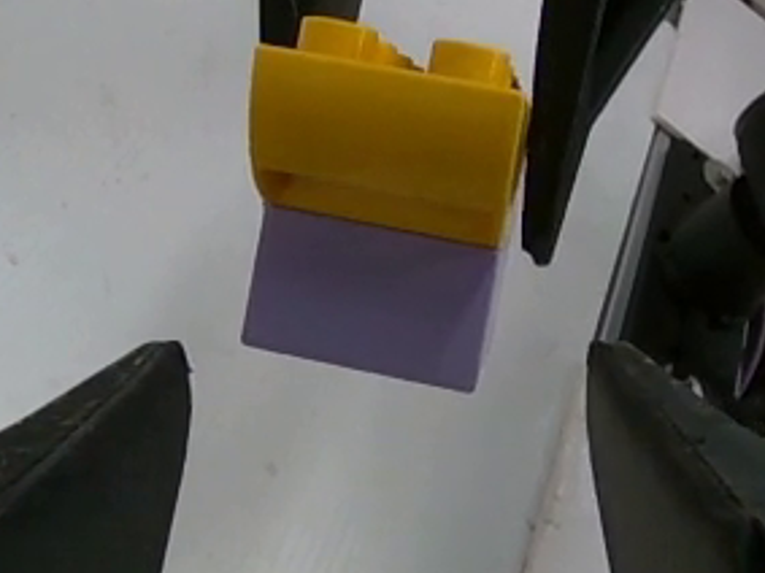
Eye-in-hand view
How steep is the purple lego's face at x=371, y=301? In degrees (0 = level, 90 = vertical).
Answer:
62 degrees.
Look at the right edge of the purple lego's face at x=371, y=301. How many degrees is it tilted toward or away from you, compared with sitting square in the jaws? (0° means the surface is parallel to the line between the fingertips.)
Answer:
Toward by 4 degrees.
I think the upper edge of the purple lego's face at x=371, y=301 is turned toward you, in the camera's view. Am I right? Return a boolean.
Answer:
True
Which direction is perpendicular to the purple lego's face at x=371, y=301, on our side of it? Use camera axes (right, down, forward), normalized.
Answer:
(-0.10, 0.38, -0.92)
